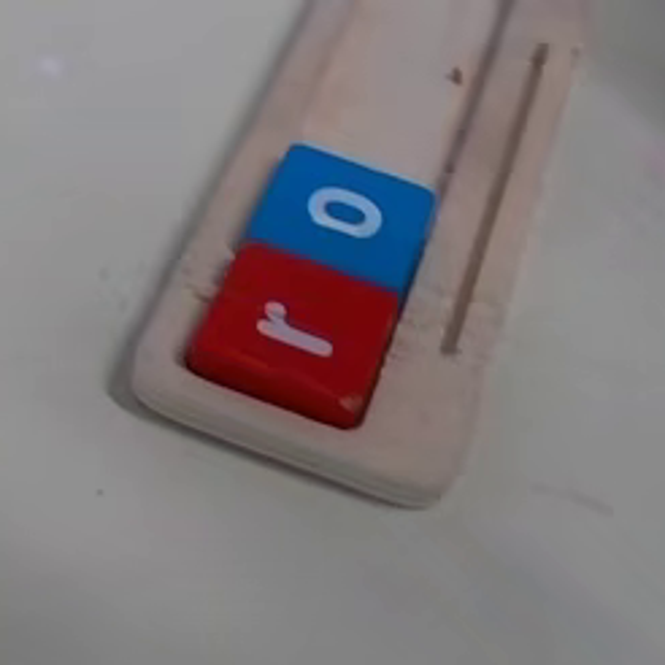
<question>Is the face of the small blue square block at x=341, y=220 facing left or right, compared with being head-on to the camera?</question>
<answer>Right</answer>
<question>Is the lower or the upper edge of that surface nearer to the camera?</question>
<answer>Lower</answer>
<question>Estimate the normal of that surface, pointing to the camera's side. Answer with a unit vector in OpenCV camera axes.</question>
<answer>[0.21, -0.69, -0.70]</answer>
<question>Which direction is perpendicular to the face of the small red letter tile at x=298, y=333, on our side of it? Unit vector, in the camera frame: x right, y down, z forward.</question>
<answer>[0.23, -0.67, -0.70]</answer>
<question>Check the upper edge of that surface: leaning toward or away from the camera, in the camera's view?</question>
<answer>Away</answer>
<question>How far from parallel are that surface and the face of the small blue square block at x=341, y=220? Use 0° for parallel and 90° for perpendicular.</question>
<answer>1°</answer>
